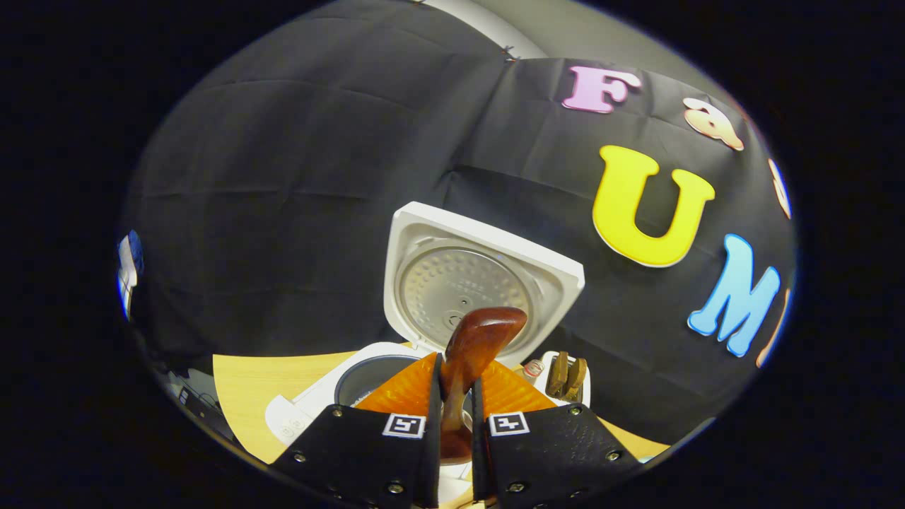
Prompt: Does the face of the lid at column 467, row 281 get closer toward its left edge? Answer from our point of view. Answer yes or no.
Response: No

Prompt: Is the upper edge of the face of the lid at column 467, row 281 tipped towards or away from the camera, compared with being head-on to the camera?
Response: Towards

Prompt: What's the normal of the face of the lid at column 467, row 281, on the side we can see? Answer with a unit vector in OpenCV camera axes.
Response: (-0.35, 0.27, -0.90)

